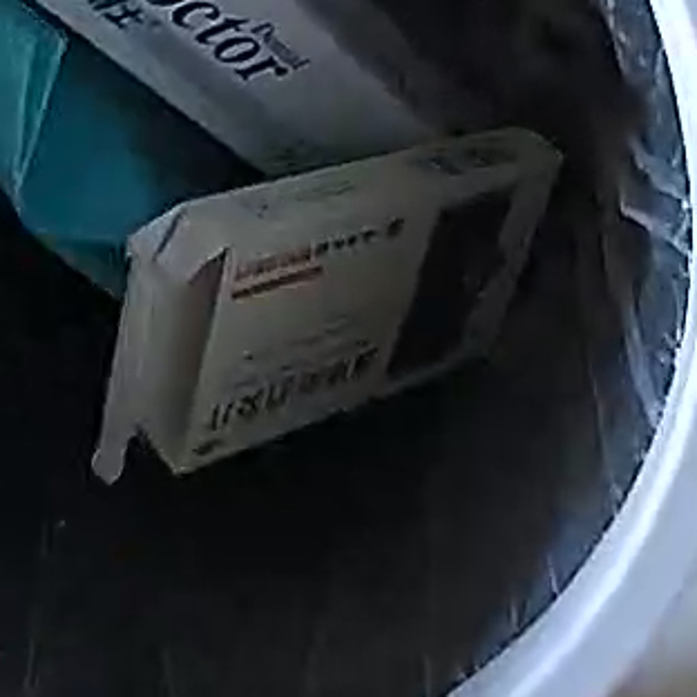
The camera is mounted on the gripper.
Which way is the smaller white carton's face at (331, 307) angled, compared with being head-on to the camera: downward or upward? down
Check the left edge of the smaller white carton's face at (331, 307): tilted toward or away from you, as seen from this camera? toward
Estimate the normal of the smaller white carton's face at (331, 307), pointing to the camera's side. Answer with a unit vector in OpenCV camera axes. [0.61, 0.57, -0.56]
